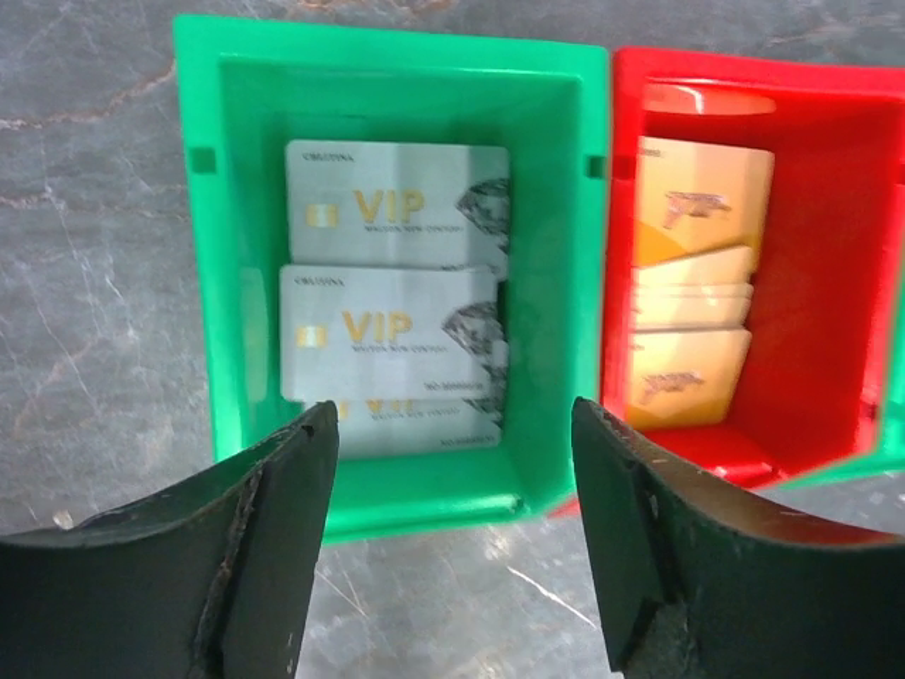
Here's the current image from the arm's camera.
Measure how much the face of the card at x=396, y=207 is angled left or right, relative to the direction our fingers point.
15 degrees right
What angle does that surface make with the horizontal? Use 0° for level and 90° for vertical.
1 degree
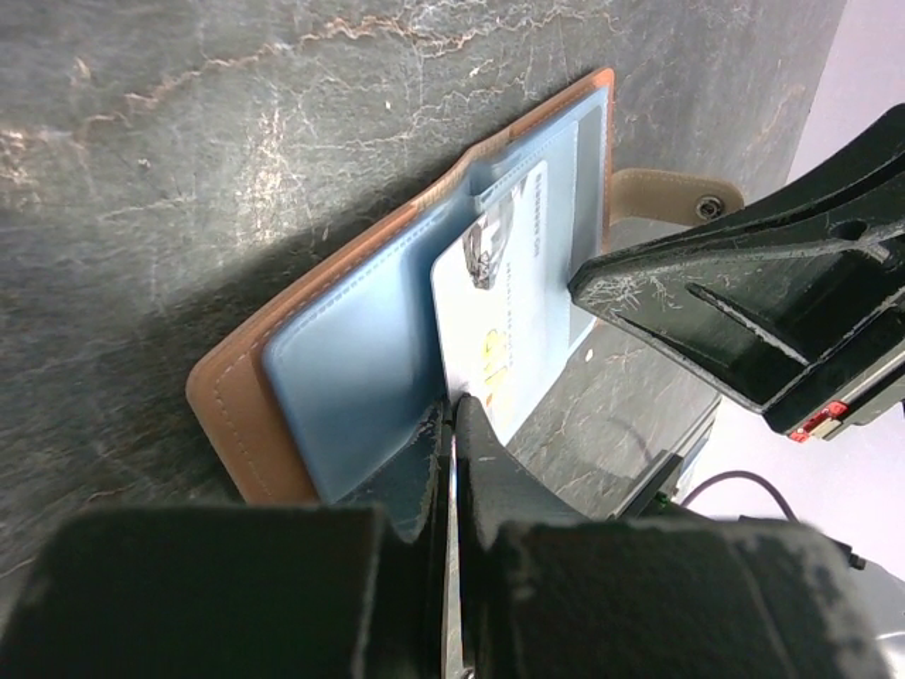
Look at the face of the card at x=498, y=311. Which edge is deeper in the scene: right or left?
right
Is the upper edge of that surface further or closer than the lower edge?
closer
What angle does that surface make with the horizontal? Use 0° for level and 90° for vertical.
4 degrees
